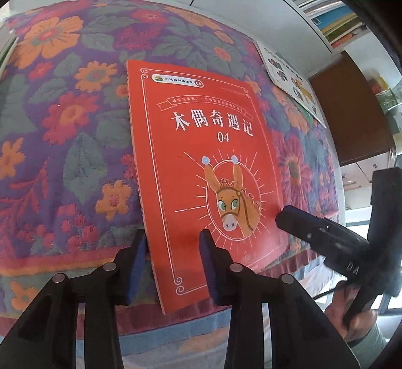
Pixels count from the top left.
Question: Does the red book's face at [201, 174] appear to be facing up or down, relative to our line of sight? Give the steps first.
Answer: Normal (right, down, forward): (0.49, -0.19, -0.85)
Result: up

